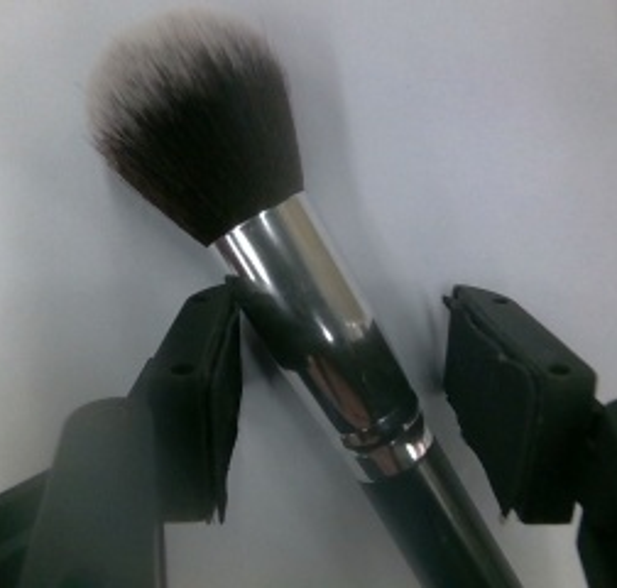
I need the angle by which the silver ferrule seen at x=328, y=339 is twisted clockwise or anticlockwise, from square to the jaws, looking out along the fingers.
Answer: 32 degrees anticlockwise
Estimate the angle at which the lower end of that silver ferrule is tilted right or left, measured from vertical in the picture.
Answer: 32 degrees right
